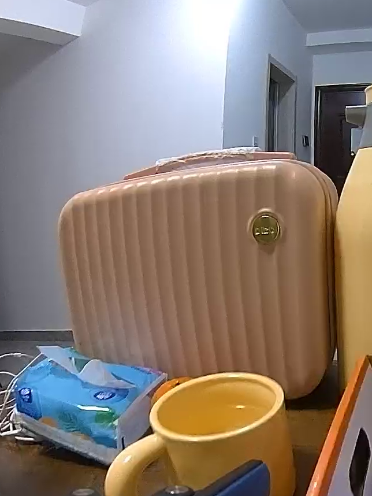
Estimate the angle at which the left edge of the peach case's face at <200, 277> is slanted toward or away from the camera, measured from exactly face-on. away by 25 degrees
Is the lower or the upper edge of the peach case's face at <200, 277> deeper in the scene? lower
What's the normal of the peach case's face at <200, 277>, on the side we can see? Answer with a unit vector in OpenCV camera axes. x=-0.45, y=0.14, z=-0.88
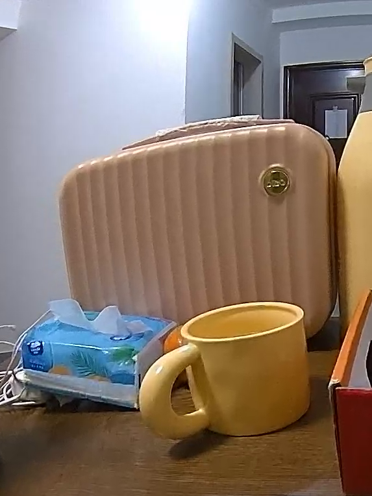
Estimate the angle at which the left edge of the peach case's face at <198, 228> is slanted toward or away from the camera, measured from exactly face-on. away by 20 degrees
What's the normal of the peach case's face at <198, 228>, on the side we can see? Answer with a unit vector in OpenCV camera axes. x=-0.35, y=0.14, z=-0.92
